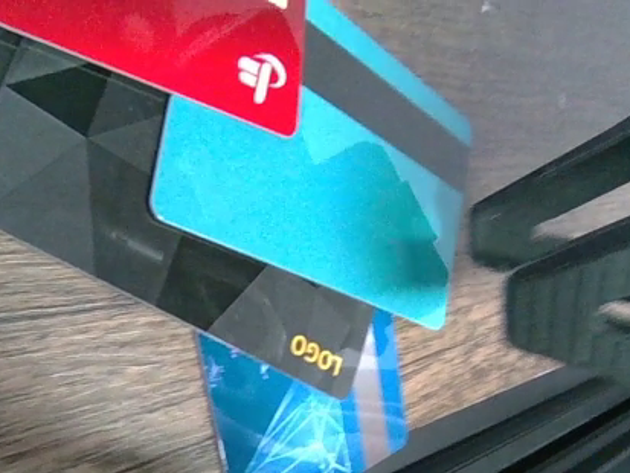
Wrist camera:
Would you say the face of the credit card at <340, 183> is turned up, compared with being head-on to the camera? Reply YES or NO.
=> YES
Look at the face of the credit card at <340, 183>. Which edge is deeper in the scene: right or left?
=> the right edge
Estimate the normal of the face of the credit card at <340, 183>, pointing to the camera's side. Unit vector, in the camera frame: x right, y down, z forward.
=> [0.72, -0.09, -0.69]
